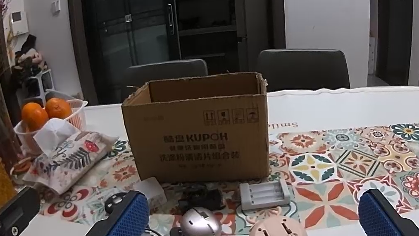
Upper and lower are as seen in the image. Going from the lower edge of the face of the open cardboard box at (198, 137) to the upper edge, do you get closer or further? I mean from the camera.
Closer
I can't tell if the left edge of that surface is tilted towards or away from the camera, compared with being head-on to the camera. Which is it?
Away
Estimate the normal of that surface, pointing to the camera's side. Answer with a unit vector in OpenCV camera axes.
(-0.12, 0.40, -0.91)
